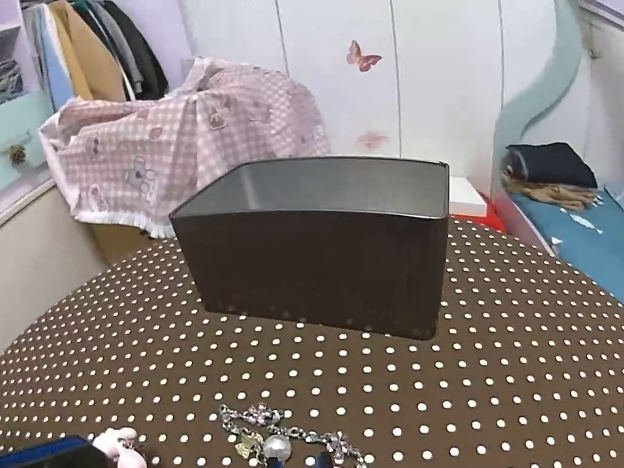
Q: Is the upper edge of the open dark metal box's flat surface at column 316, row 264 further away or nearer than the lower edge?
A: nearer
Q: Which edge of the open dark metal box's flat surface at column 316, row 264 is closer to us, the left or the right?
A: right
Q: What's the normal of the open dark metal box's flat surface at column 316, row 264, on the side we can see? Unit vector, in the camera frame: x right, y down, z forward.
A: x=-0.31, y=0.47, z=-0.83
